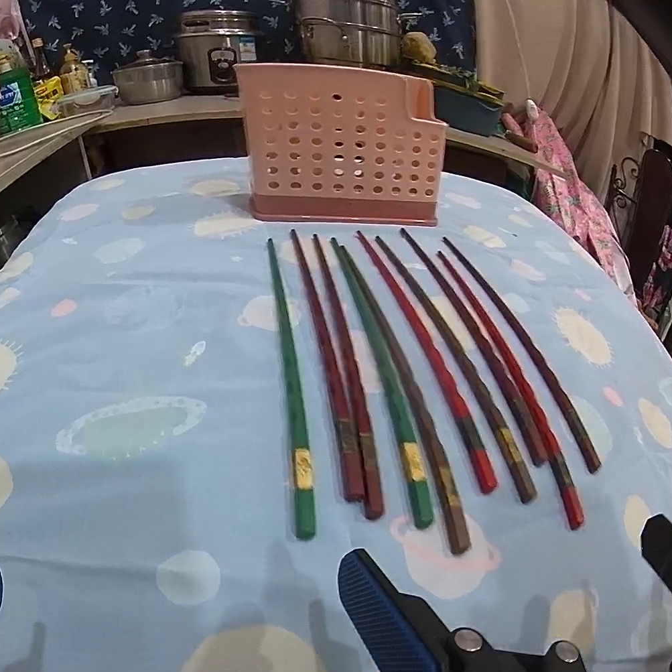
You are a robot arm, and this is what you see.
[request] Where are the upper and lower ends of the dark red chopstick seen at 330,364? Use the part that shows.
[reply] 291,230 and 356,501
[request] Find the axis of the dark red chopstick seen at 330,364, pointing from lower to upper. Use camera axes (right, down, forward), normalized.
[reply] (-0.18, -0.63, 0.76)
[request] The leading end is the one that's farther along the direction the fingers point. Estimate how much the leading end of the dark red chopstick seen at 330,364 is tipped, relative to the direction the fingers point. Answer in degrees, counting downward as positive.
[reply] -38
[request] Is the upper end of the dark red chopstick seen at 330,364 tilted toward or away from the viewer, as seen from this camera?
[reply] away
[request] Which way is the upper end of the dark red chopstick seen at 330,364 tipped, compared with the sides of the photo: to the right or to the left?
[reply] left
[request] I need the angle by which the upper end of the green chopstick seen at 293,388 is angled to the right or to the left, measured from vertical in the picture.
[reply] 7 degrees left
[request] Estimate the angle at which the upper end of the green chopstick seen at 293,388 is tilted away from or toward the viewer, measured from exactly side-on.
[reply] 51 degrees away
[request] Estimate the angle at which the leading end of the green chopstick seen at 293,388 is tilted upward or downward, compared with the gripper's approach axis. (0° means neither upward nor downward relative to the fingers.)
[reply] 38 degrees up
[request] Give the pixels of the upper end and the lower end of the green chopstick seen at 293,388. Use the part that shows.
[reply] 268,239 and 306,539
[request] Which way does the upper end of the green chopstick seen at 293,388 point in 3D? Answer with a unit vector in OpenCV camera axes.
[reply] (-0.17, -0.63, 0.76)
